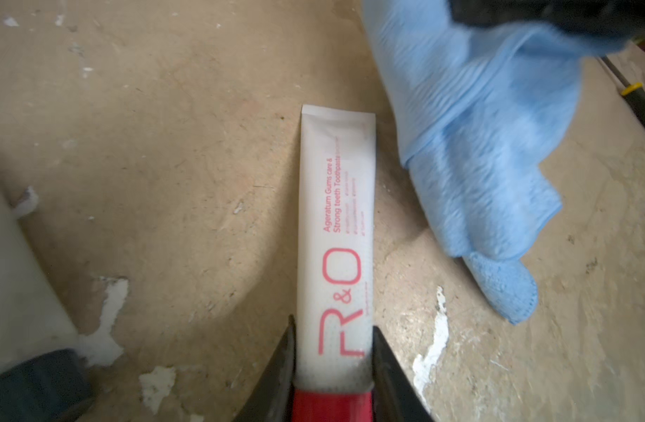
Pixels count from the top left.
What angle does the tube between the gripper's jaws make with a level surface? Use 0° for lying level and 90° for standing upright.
14 deg.
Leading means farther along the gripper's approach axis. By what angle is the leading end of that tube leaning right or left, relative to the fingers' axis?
1 deg left.
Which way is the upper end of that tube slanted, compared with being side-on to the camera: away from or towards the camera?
Away.
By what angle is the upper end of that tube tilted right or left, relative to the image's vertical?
1 deg left.
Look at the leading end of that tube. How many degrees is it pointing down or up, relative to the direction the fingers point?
30 deg up.
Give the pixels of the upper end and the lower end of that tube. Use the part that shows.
(333, 105) and (337, 421)
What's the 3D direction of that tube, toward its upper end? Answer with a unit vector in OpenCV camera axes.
[0.02, -0.84, 0.54]
